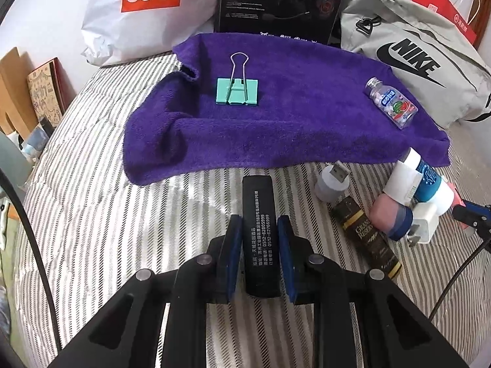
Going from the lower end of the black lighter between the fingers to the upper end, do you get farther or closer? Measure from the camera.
Farther
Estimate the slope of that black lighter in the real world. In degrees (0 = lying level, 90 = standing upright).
1°
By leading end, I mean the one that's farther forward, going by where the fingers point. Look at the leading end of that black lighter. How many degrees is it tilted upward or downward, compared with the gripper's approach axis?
41° up
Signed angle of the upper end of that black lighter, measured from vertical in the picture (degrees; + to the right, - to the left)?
-2
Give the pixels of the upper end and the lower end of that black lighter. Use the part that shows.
column 259, row 174 and column 263, row 298
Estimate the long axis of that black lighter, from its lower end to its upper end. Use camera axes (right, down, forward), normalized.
x=0.01, y=-0.87, z=0.50
